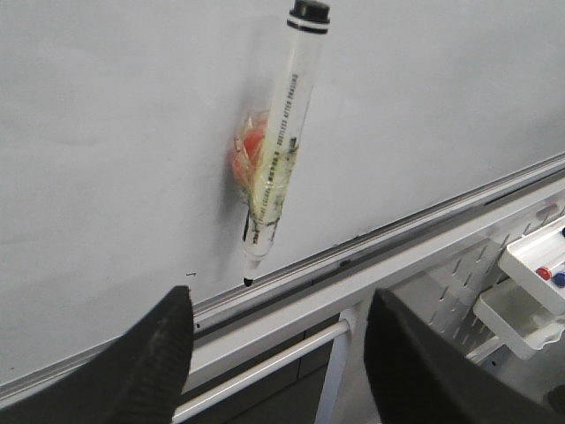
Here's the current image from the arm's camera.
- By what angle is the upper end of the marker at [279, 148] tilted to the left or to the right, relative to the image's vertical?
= right by 14°
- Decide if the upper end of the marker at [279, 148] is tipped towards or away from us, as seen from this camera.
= towards
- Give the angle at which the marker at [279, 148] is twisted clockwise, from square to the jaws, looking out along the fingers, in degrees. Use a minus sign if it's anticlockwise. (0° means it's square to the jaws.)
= 11
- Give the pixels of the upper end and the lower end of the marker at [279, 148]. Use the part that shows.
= [316, 1] and [245, 285]
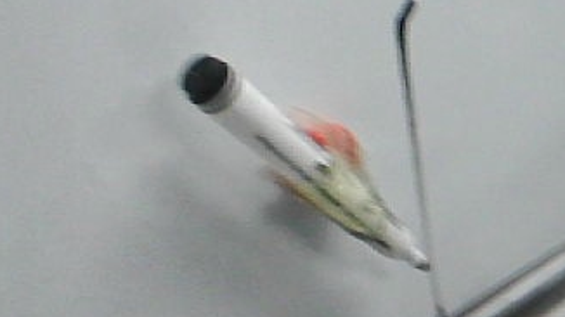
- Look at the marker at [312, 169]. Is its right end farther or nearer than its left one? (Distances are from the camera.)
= farther
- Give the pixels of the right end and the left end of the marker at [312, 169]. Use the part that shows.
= [428, 269] and [189, 63]
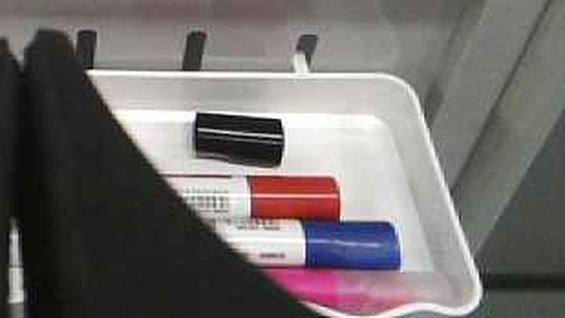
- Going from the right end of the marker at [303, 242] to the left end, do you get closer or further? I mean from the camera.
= closer
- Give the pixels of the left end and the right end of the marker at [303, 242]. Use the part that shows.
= [211, 237] and [399, 247]
